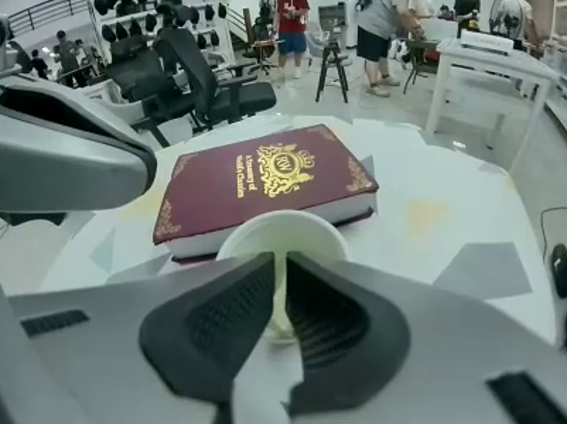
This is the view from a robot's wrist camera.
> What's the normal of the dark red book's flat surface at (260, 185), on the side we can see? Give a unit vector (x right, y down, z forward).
[-0.13, -0.63, -0.77]
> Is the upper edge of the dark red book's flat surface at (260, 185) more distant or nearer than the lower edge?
More distant
